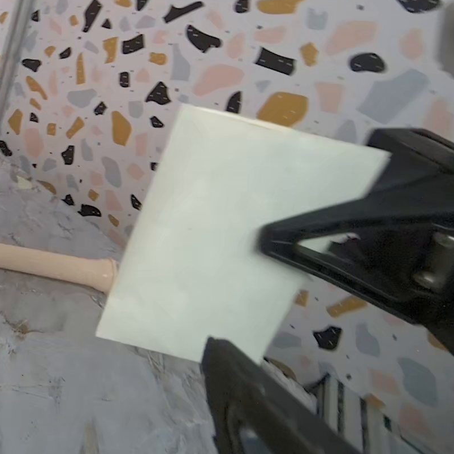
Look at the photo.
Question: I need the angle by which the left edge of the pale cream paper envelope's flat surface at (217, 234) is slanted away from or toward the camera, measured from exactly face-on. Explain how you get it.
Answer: Normal (right, down, forward): x=0.34, y=0.50, z=-0.80
Result: toward by 22°

